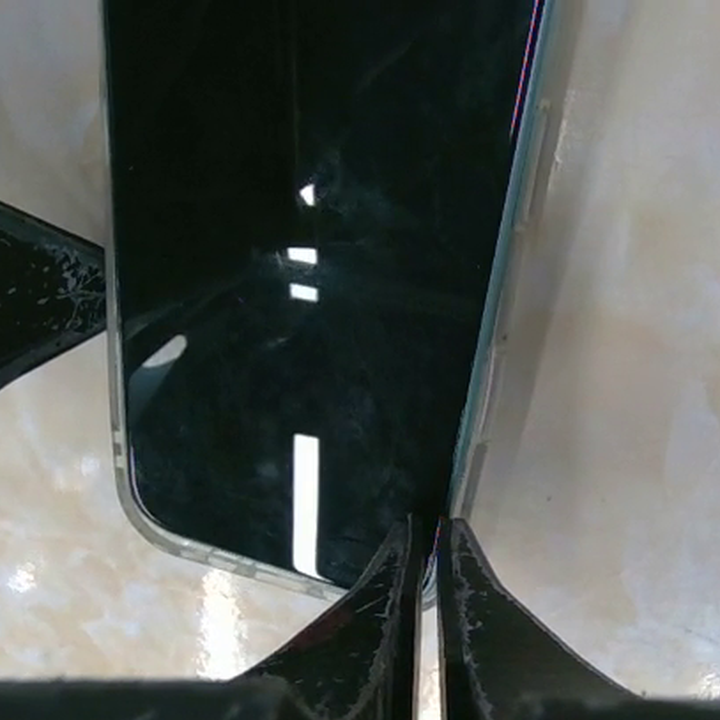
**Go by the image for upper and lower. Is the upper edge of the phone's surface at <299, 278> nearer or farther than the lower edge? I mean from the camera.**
nearer

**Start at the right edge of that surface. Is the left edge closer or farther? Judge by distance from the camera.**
farther

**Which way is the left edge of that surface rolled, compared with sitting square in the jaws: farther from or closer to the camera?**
farther

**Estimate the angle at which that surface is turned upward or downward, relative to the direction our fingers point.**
30° up

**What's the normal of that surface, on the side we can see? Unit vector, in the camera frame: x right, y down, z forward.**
[-0.29, 0.25, -0.92]

